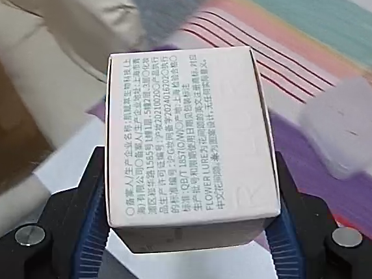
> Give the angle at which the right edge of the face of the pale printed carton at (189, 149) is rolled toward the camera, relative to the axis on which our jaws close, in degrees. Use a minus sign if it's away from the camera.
0
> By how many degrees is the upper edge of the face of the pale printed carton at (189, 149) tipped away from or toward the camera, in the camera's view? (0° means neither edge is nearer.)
21 deg away from the camera
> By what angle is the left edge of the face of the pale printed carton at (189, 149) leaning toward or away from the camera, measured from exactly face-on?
1 deg toward the camera
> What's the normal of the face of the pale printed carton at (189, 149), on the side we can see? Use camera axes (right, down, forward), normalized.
x=0.01, y=-0.38, z=-0.92
